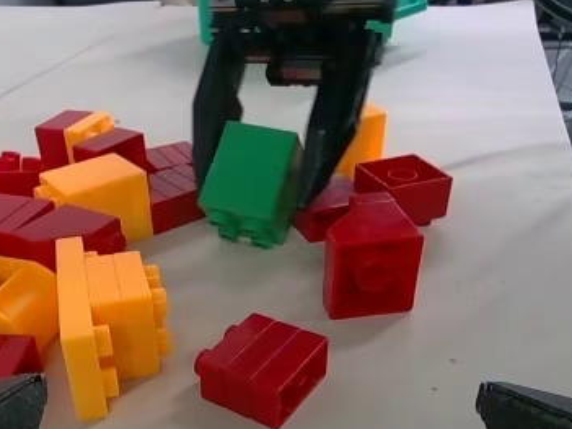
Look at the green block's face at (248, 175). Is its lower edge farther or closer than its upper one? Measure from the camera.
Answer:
closer
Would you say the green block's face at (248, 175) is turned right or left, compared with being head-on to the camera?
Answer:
left
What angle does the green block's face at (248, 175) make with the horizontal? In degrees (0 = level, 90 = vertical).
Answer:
43°
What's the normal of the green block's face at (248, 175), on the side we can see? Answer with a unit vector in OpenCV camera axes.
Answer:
(-0.25, -0.37, -0.89)
